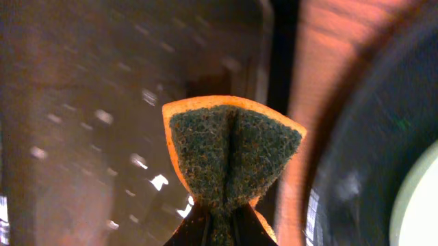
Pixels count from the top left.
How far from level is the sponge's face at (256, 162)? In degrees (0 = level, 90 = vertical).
24°
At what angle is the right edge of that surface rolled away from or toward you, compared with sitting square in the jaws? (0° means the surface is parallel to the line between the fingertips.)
Away by 3°
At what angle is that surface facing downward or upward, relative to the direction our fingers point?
Up by 42°
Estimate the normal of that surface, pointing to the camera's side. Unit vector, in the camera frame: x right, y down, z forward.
x=0.06, y=-0.27, z=-0.96
